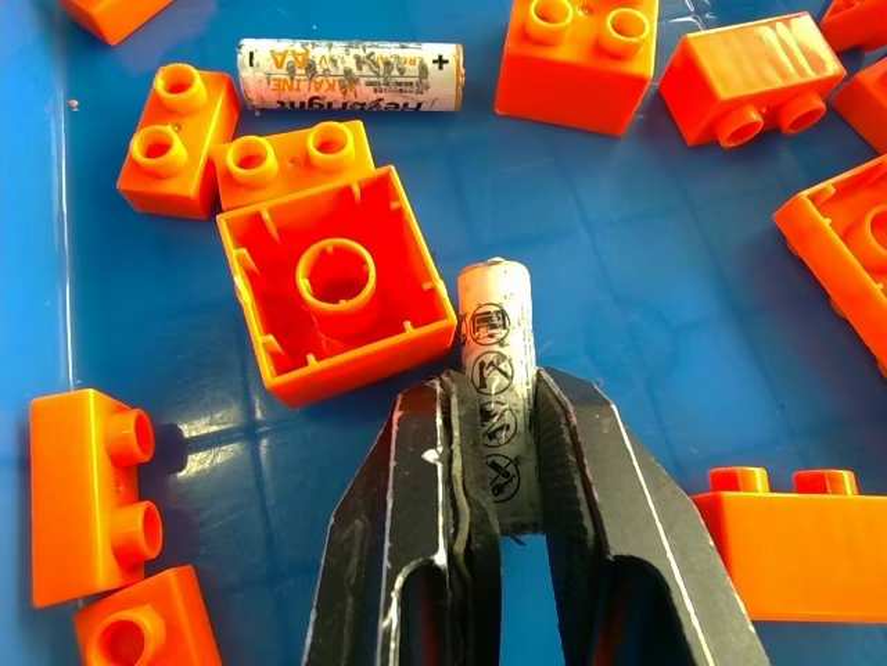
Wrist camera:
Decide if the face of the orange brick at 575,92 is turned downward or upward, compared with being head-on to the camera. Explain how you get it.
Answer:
Normal (right, down, forward): [-0.21, 0.90, -0.38]
Result: down
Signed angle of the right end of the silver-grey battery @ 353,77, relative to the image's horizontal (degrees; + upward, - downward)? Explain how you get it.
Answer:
Ends: right 463,79; left 238,74
Result: -1
